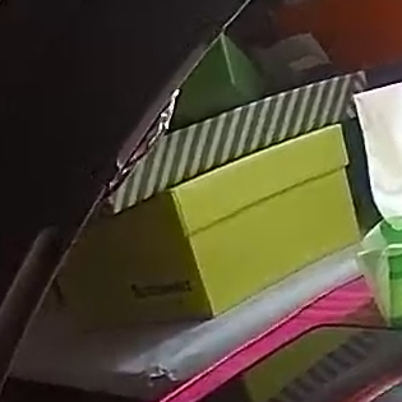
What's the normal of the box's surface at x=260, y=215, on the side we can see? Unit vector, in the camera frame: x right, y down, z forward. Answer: (0.48, -0.10, -0.87)
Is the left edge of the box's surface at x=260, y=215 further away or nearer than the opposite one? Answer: nearer
